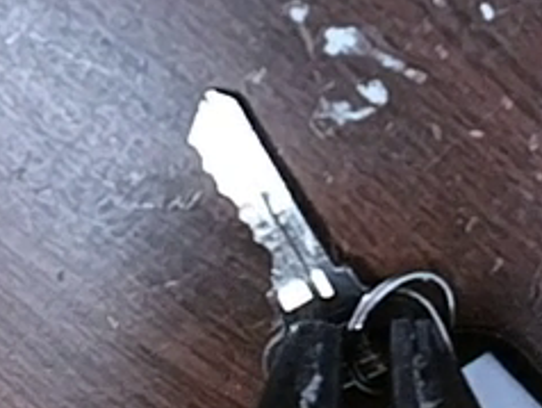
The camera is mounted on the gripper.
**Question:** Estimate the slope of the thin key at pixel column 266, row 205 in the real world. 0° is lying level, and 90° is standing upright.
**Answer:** 1 degree

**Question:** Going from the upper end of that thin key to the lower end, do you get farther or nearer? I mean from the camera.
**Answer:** Farther

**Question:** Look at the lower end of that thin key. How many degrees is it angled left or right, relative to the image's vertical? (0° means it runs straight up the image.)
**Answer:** 31 degrees right

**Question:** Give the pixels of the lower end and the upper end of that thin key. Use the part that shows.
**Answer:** column 334, row 315 and column 201, row 94

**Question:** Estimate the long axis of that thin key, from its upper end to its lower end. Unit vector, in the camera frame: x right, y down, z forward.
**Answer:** x=0.49, y=0.84, z=0.23

